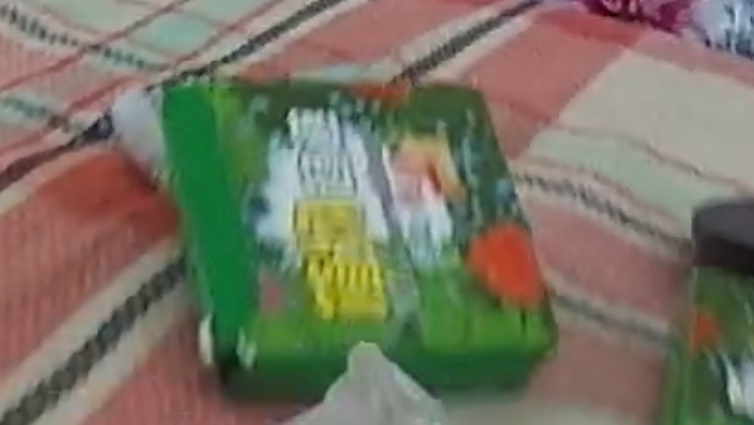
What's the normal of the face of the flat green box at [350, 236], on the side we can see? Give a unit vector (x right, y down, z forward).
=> x=0.30, y=-0.56, z=-0.77
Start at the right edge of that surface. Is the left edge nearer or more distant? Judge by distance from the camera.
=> nearer
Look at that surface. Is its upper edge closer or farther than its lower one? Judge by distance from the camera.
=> farther
